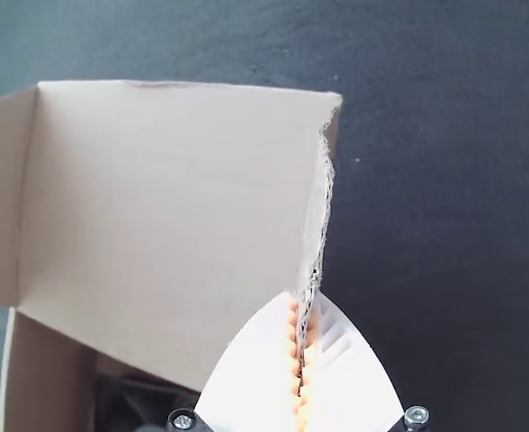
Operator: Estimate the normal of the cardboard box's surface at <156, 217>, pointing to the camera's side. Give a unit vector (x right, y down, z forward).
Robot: [-0.36, -0.05, -0.93]
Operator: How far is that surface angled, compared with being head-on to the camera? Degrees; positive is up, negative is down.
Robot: 3
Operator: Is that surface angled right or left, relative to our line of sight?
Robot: Left
